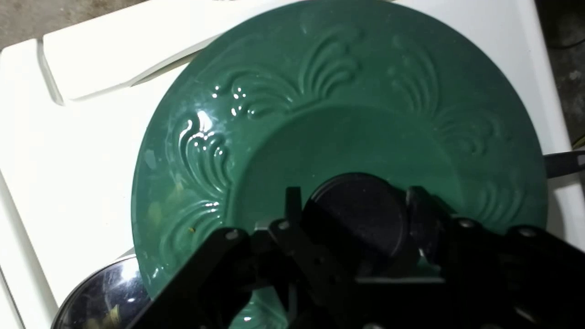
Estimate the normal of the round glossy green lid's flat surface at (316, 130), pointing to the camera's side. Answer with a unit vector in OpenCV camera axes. [-0.01, 0.08, -1.00]
